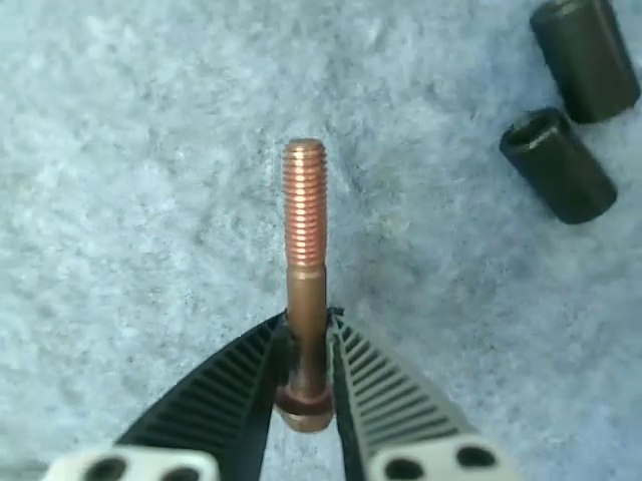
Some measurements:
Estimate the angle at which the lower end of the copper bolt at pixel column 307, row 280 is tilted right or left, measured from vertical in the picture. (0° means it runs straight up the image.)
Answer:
Right by 1 degree.
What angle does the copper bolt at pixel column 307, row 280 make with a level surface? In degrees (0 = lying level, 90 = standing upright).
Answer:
2 degrees.
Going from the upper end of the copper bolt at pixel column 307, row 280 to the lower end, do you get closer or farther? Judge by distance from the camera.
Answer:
Farther.
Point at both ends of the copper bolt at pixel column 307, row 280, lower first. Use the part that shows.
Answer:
column 309, row 431 and column 304, row 139
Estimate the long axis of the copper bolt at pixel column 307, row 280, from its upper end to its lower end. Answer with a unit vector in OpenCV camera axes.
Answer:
[0.00, 0.92, 0.40]
